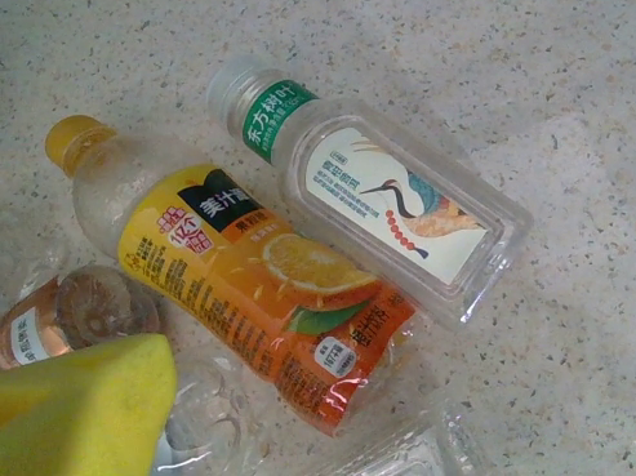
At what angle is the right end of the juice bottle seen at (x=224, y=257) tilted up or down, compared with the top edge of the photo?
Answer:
Down by 38 deg.
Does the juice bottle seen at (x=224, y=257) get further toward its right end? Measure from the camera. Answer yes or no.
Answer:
No.
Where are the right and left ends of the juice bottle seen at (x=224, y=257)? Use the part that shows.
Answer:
(x=374, y=375) and (x=57, y=124)
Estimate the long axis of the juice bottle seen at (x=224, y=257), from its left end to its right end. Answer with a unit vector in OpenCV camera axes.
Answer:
x=0.76, y=0.56, z=-0.33
